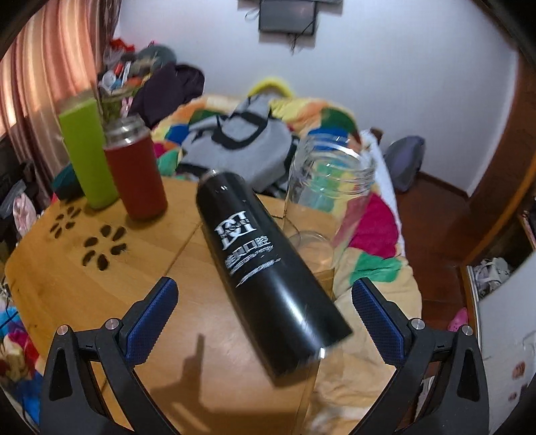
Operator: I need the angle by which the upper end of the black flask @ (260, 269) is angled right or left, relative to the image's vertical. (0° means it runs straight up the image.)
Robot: 28° left.
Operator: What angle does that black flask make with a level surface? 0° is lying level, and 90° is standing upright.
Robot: 5°.
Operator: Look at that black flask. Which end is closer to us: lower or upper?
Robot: The lower end.
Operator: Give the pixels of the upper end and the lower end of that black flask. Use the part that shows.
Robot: (210, 171) and (313, 363)
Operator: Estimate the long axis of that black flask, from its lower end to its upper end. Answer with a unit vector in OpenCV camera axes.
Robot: [-0.45, -0.69, 0.56]
